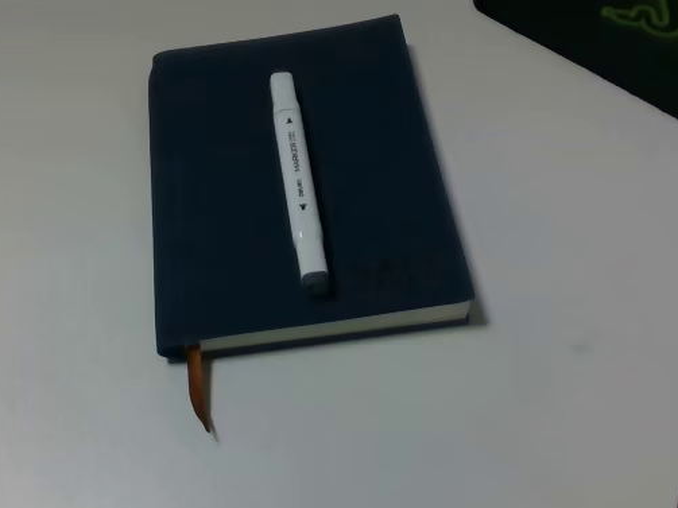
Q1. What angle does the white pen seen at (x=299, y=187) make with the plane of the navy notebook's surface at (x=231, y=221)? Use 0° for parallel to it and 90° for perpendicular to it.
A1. 1 degree.

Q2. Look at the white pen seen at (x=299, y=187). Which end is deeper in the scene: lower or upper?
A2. The upper end.

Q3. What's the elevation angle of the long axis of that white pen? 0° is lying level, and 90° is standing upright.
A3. 1 degree.

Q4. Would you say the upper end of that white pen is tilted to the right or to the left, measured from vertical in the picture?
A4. To the left.

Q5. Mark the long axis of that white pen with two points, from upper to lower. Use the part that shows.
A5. (x=280, y=72) and (x=316, y=297)

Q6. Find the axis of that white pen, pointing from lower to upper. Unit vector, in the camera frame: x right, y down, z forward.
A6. [-0.15, -0.77, 0.62]

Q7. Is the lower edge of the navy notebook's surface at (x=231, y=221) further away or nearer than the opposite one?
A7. Nearer.

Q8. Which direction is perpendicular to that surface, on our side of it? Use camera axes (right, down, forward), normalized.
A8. [-0.03, -0.61, -0.79]

